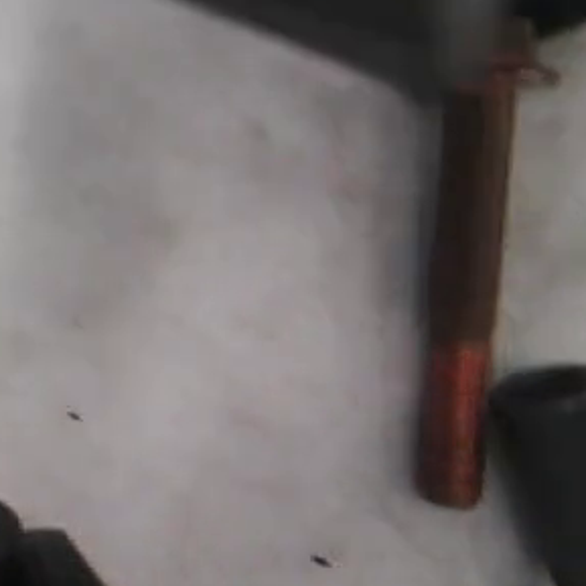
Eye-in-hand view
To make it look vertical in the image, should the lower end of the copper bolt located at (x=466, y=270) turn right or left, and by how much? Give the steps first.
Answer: Ends: lower (x=447, y=506); upper (x=485, y=24)
Result: Turn it right by 4 deg
